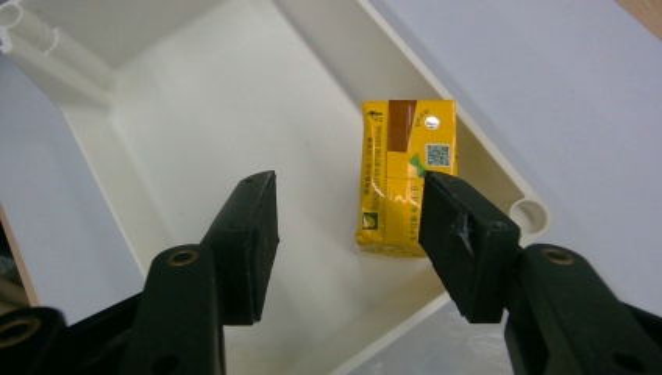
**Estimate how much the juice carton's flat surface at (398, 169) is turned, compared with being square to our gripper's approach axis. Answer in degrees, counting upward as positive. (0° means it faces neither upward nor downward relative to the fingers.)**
27

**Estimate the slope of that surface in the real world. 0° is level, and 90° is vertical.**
3 deg.

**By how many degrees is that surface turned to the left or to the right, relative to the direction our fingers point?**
To the left by 7 deg.

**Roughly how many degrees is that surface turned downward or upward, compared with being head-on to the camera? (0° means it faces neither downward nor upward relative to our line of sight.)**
Upward by 12 deg.

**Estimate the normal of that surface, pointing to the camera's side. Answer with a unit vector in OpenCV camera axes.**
[-0.10, -0.16, -0.98]

